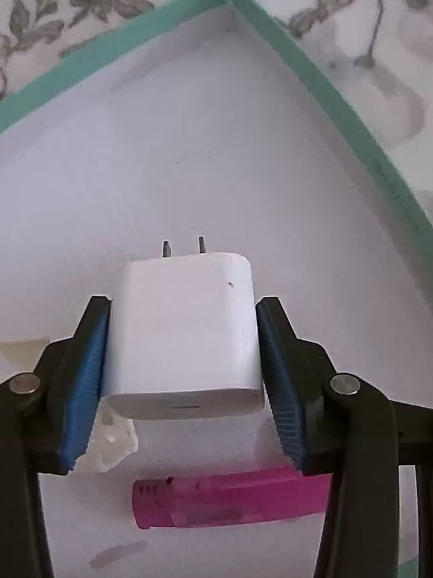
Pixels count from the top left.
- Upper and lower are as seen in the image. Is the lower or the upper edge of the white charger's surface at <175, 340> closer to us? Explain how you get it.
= Normal (right, down, forward): [-0.08, -0.45, -0.89]
Result: lower
